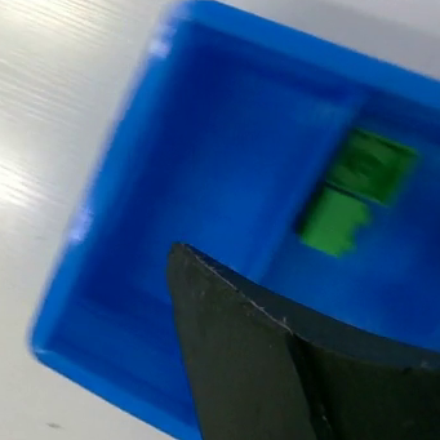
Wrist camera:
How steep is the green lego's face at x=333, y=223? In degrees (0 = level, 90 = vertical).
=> 4°.
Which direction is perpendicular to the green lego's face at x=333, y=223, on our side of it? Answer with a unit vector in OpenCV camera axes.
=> (0.05, 0.16, -0.99)
